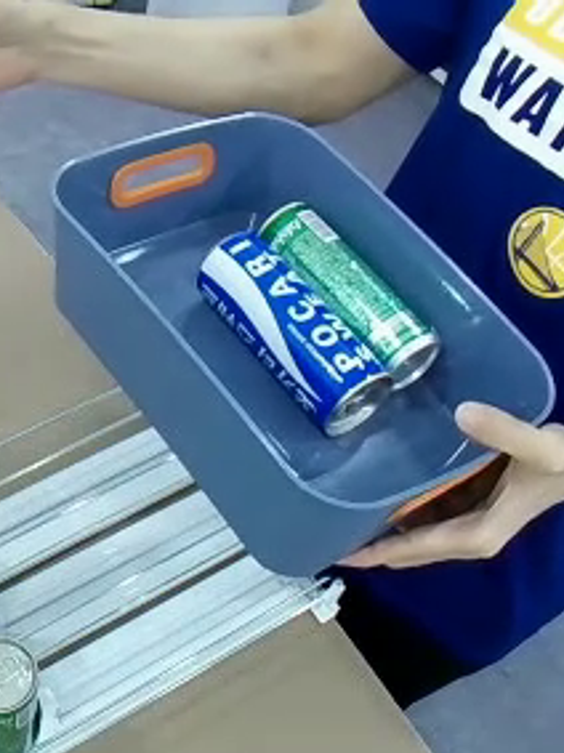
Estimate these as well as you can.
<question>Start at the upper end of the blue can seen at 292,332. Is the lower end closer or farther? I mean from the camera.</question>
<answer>closer</answer>
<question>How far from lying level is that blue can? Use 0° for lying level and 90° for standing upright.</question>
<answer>3 degrees</answer>
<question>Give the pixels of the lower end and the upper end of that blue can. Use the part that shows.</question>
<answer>369,417 and 213,249</answer>
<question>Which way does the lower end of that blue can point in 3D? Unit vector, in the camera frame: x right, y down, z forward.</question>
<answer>(0.62, 0.70, -0.34)</answer>
